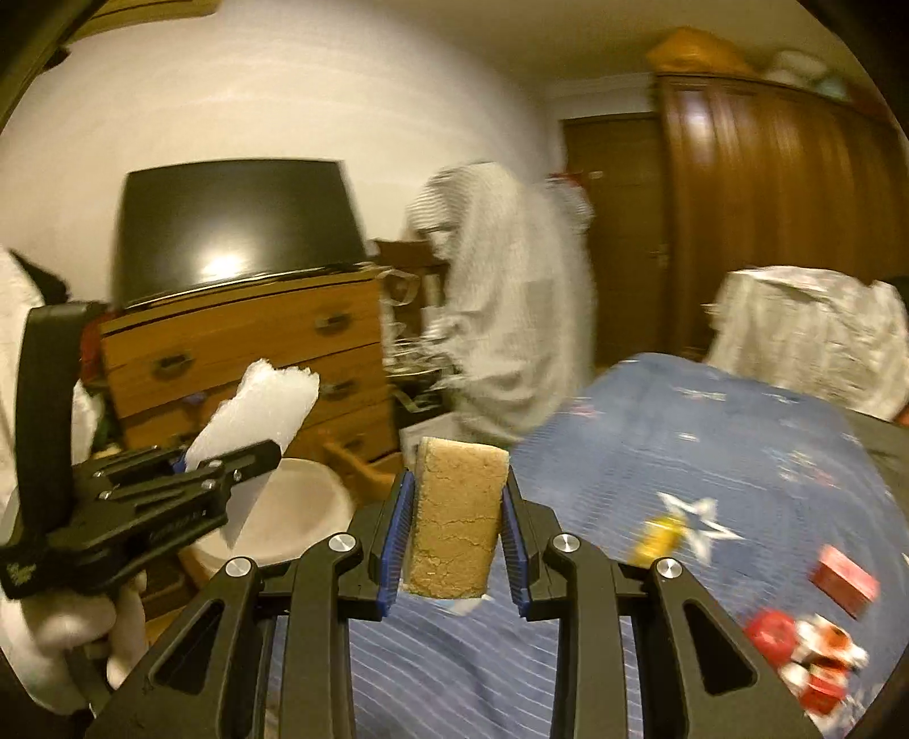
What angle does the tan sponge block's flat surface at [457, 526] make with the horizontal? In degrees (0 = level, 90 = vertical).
57°.

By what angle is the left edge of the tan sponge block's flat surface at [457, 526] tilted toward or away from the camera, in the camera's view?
Toward by 6°.

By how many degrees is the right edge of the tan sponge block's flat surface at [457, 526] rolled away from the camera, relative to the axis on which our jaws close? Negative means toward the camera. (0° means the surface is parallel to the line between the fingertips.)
6

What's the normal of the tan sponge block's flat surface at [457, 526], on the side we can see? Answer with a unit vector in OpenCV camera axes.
[0.10, -0.23, -0.97]

